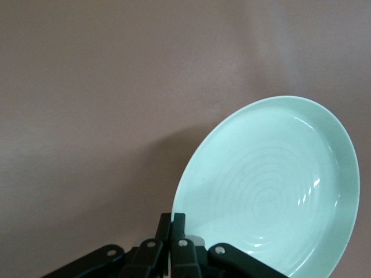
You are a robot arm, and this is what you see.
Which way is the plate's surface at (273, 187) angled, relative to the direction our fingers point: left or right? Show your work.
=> Normal (right, down, forward): (0.28, 0.16, -0.95)
Fingers: (0.01, -0.08, 1.00)
Result: right
